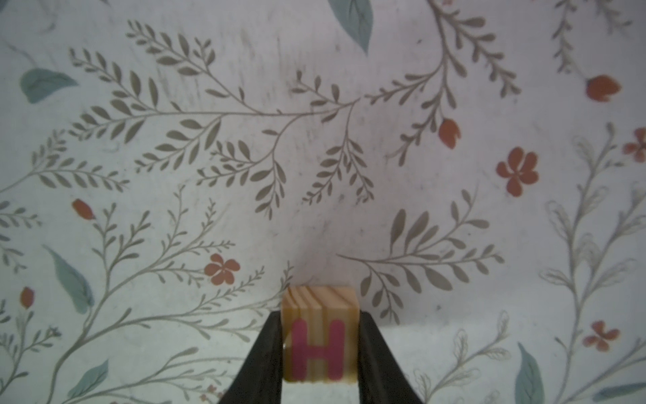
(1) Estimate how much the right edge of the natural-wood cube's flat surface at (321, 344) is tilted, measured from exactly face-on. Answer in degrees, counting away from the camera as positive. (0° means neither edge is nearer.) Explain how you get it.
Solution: Normal (right, down, forward): [0.01, 0.15, -0.99]
Result: 0
